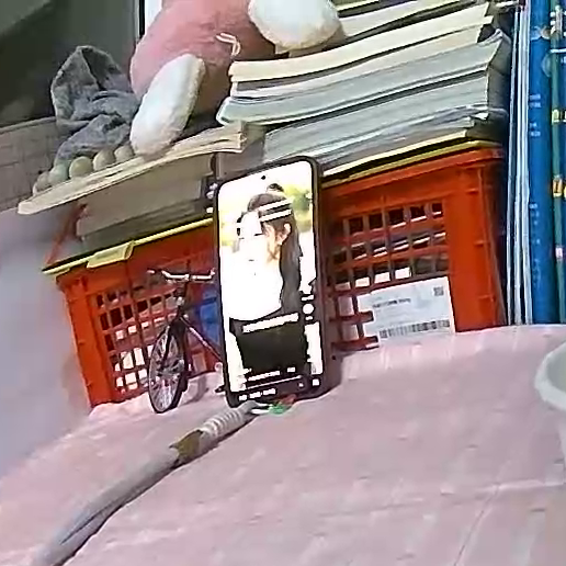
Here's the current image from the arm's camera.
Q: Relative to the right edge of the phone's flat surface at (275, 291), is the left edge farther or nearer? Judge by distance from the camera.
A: Farther
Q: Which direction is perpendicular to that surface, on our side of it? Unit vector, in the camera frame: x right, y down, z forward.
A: (-0.42, -0.06, -0.90)
